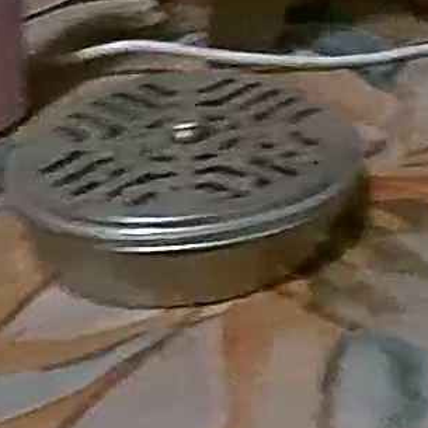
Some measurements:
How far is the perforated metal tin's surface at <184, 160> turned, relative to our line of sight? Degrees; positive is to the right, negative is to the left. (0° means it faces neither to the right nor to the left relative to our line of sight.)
-2
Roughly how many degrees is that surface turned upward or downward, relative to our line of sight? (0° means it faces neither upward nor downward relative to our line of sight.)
60 degrees upward.
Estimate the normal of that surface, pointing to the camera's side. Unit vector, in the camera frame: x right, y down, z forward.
x=0.00, y=-0.83, z=-0.55
